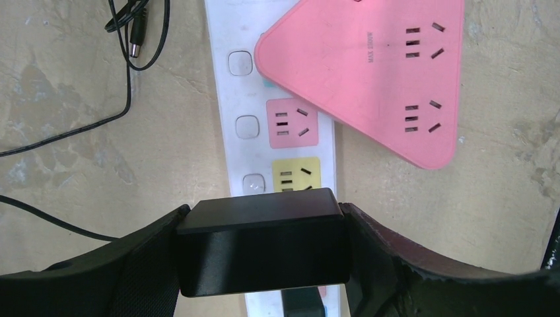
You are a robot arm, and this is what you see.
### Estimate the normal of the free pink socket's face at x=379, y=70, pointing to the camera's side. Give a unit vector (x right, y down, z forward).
[0.03, 0.25, -0.97]

